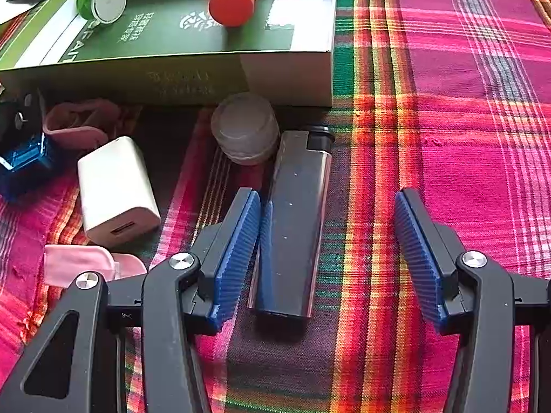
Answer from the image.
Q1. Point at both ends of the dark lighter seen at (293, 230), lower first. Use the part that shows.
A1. (278, 334) and (309, 124)

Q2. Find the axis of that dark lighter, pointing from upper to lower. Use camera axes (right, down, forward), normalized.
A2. (-0.17, 0.93, -0.32)

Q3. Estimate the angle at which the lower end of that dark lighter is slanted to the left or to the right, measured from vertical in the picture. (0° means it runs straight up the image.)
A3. 9 degrees left

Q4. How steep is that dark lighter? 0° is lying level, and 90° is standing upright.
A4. 2 degrees

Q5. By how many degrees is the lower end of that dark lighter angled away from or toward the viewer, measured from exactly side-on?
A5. 17 degrees toward

